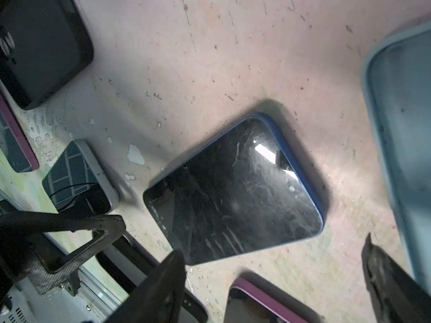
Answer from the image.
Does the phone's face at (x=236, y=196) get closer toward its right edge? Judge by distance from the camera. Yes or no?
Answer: Yes
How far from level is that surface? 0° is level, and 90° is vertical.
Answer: 1 degree
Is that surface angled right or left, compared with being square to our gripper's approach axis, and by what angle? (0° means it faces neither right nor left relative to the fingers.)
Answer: Left by 25 degrees
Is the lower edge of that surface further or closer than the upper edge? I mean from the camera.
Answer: Further
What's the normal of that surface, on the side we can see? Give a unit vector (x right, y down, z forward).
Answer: (-0.60, 0.44, -0.67)
